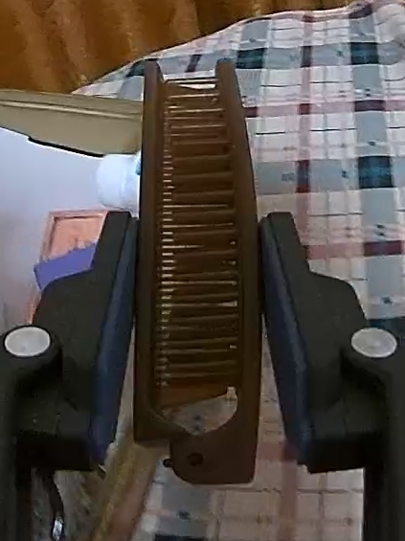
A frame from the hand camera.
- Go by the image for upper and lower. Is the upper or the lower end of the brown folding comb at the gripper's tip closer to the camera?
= lower
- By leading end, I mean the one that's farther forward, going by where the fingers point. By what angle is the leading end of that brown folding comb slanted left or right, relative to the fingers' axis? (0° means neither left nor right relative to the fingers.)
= 1 deg left
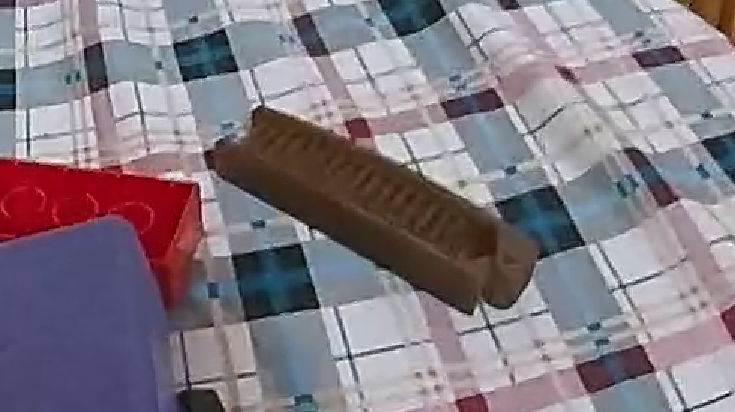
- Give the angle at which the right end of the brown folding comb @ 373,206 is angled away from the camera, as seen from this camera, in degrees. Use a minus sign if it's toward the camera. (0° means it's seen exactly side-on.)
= -24
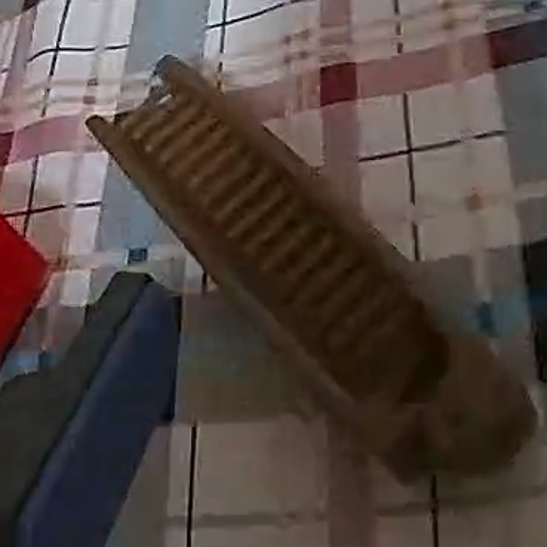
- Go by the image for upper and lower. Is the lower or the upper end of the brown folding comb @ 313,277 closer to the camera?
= lower
